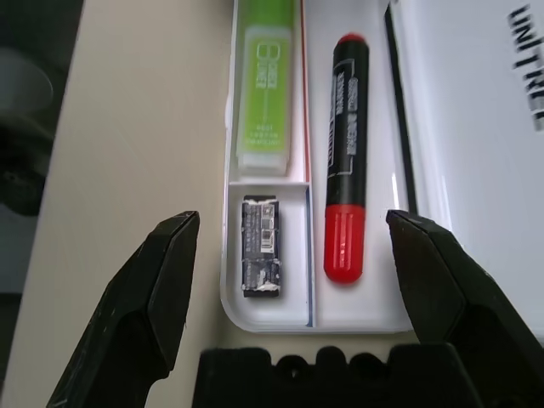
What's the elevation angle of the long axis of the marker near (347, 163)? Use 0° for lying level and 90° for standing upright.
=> 3°
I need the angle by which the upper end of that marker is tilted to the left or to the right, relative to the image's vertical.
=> 2° to the right
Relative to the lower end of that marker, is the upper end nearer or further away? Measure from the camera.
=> further away
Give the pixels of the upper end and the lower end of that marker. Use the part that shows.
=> (351, 33) and (343, 283)
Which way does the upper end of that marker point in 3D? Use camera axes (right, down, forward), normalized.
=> [0.09, -0.97, 0.24]
